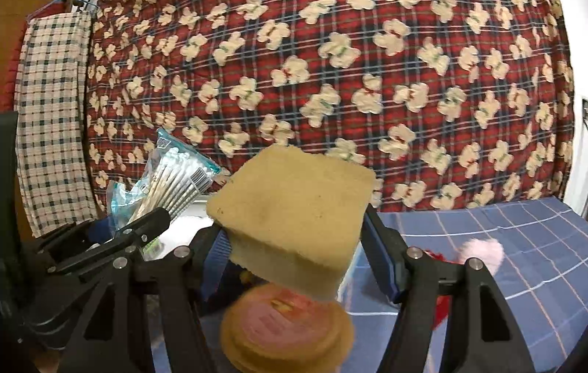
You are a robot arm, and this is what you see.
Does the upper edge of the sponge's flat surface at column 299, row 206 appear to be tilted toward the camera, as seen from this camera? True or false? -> False.
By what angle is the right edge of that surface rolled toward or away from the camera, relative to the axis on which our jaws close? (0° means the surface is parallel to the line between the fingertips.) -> Toward the camera by 3 deg.
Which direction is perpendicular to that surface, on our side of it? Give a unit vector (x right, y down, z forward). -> (-0.05, -0.65, -0.76)
